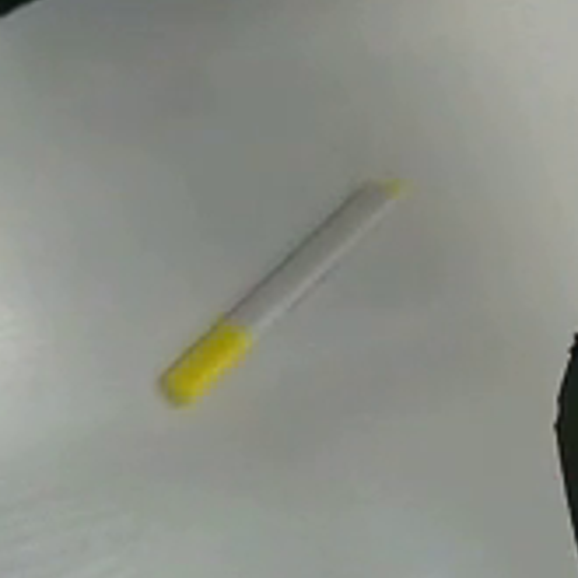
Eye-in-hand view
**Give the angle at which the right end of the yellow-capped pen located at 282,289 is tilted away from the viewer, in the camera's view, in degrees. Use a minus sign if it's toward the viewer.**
38

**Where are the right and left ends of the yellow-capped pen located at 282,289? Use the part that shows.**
395,181 and 170,398

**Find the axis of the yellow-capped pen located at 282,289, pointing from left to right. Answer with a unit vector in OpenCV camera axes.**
(0.57, -0.55, 0.61)

